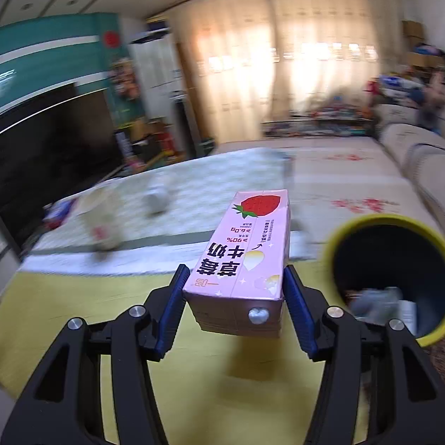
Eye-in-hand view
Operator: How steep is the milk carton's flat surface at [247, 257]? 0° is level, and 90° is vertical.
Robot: 6°
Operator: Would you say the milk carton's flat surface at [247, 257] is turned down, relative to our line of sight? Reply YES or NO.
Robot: NO
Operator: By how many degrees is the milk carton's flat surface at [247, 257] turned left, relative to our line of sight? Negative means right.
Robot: 6
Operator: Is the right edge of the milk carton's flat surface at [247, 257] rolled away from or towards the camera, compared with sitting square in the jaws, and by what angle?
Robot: towards by 6°
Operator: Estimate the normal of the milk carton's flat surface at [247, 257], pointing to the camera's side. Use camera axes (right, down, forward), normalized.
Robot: x=-0.13, y=-0.84, z=-0.53
